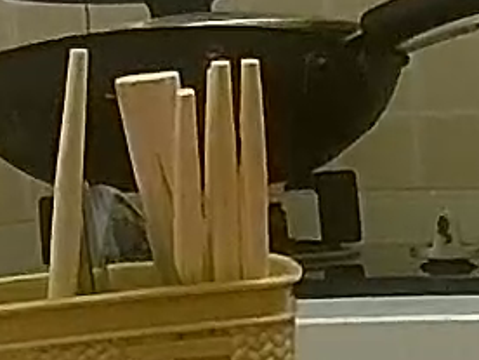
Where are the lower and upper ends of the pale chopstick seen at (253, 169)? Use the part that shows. (256, 280) and (250, 58)
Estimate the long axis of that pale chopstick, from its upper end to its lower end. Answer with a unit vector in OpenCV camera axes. (0.03, 0.93, 0.37)
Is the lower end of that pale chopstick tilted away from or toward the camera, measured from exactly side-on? away
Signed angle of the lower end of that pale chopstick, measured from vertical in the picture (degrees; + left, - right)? -2
